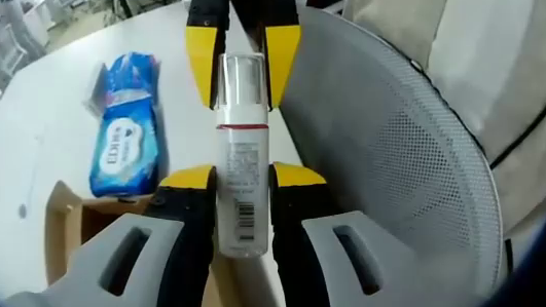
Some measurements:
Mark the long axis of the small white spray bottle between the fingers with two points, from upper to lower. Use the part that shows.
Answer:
(x=243, y=53) and (x=243, y=257)
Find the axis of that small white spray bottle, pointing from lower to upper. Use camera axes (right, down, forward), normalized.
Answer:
[-0.02, -1.00, -0.02]
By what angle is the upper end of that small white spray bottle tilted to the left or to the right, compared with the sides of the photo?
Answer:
0 degrees.
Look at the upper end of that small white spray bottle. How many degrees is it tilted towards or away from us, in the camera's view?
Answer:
Towards by 2 degrees.
